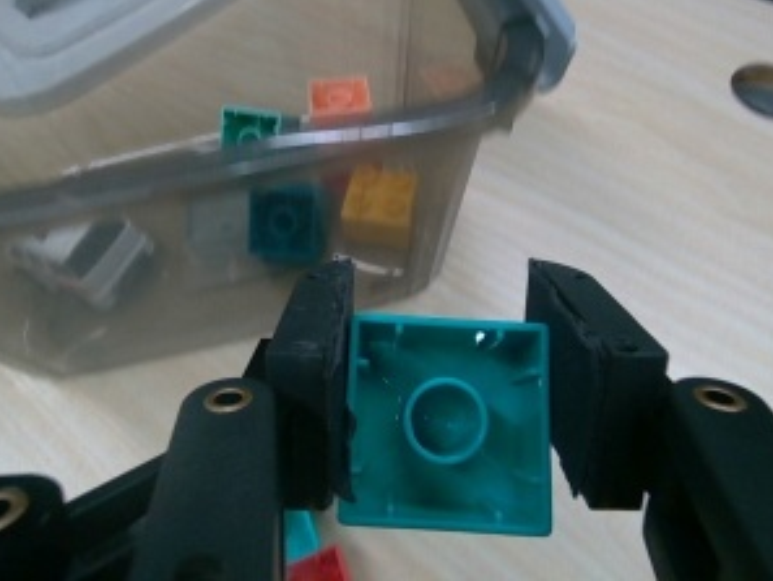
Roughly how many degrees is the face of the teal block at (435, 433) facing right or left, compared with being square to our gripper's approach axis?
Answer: Left by 2 degrees
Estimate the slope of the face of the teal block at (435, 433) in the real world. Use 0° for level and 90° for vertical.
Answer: 15 degrees
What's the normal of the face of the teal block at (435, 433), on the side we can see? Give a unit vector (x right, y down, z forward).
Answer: [-0.02, -0.23, -0.97]
